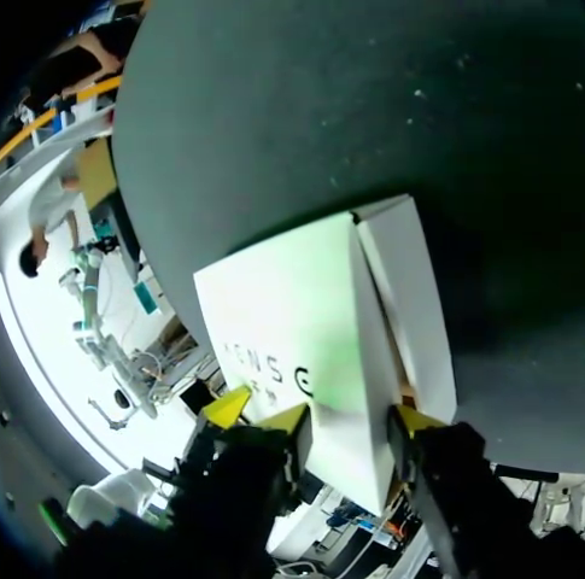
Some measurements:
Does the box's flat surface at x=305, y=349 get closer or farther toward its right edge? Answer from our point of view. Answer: closer
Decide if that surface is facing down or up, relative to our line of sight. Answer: down
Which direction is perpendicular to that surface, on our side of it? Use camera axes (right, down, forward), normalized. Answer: (-0.81, 0.14, -0.57)
